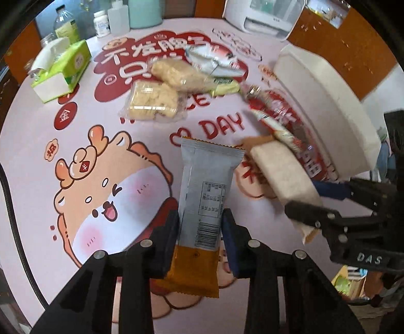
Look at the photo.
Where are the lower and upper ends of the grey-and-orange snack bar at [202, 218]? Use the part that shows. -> [189, 296] and [212, 139]
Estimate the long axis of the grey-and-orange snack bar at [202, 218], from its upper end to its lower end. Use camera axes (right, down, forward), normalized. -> x=-0.14, y=0.97, z=-0.18
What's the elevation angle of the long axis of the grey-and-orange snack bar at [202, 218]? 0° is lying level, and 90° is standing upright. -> 11 degrees
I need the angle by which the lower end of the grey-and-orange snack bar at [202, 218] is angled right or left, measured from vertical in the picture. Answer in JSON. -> {"direction": "left", "degrees": 8}
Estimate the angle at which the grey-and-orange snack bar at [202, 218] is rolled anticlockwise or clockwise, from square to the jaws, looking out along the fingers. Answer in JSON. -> {"direction": "clockwise", "degrees": 8}
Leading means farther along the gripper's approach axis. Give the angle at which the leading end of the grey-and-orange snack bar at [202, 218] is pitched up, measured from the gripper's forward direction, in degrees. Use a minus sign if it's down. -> 67
